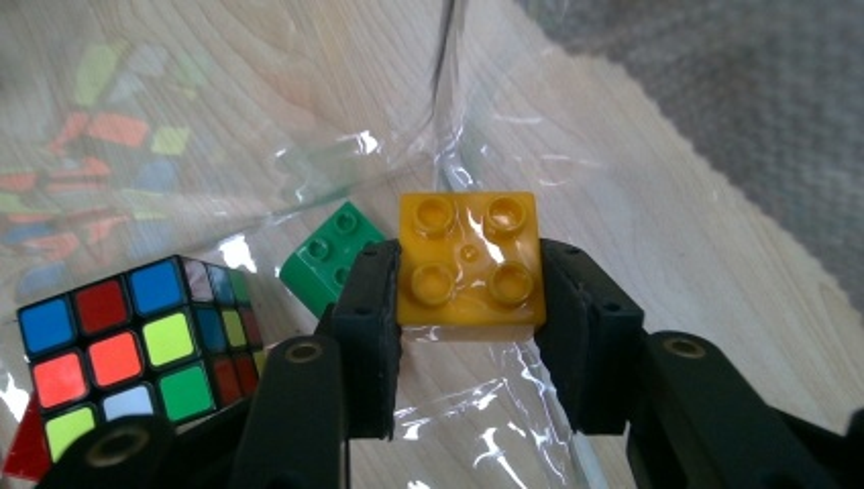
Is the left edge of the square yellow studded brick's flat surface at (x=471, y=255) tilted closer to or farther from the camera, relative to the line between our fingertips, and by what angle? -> Farther by 4 degrees.
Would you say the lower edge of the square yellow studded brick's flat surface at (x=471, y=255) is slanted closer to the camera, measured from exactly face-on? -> Yes.
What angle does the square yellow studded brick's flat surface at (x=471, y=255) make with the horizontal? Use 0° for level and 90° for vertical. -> 14 degrees.
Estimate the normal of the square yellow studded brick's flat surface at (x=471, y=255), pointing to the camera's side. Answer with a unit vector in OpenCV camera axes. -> x=-0.07, y=-0.37, z=-0.93
